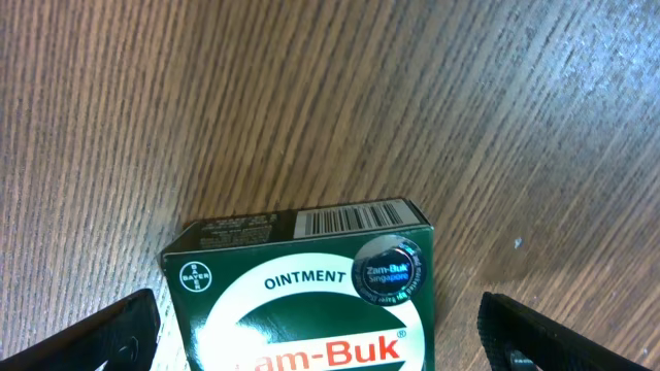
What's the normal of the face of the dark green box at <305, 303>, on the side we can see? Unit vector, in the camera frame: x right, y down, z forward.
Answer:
x=0.01, y=0.19, z=-0.98
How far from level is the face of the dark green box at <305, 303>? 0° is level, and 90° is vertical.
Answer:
2 degrees
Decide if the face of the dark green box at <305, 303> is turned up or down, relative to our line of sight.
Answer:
down
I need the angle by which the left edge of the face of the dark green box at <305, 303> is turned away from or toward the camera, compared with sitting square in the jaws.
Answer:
toward the camera by 1 degree
